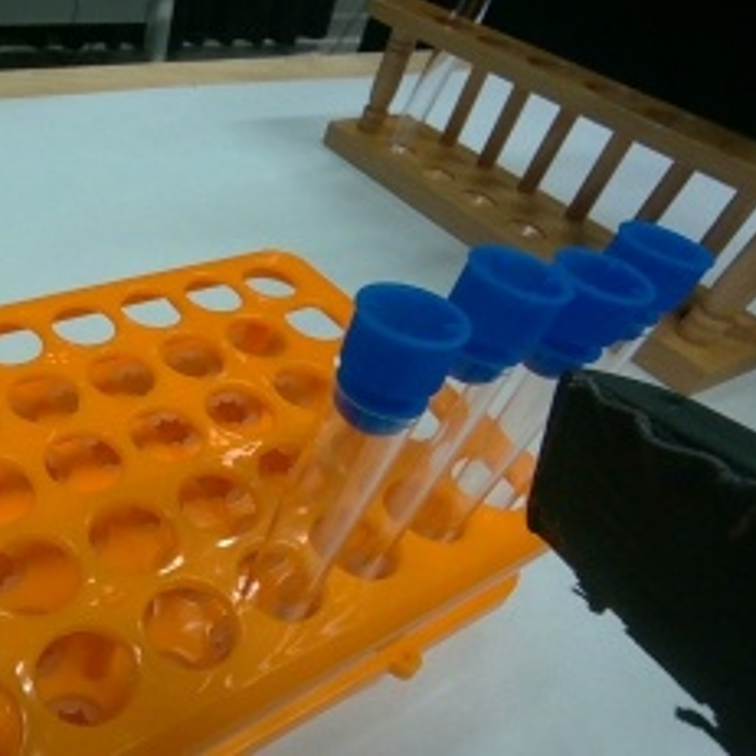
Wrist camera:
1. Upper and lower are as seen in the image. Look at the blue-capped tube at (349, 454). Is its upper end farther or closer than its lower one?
Closer
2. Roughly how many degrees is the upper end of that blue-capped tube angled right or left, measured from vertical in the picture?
Right by 27°
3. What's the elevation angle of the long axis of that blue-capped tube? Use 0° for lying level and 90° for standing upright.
85°
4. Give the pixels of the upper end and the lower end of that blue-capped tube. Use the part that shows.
(431, 293) and (267, 612)
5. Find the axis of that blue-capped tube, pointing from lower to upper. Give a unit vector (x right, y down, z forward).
x=0.32, y=-0.68, z=-0.66
